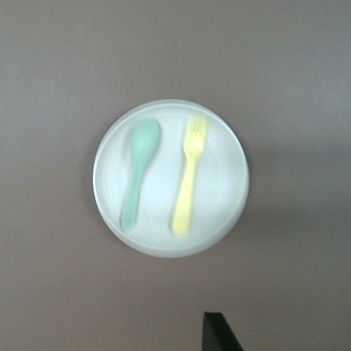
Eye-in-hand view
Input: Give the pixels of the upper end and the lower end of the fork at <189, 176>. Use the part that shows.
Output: <199, 114> and <179, 236>
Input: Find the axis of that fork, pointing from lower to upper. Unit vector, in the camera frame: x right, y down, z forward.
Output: (0.15, -0.98, -0.10)
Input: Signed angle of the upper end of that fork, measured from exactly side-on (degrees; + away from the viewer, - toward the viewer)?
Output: -6
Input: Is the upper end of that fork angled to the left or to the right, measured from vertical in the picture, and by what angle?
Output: 10° right
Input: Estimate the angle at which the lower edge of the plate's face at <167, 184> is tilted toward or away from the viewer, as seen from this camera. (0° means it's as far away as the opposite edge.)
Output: 7° away
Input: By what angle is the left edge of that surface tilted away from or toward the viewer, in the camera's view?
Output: 4° toward
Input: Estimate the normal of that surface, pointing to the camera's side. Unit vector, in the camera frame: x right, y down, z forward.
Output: (0.09, 0.10, -0.99)
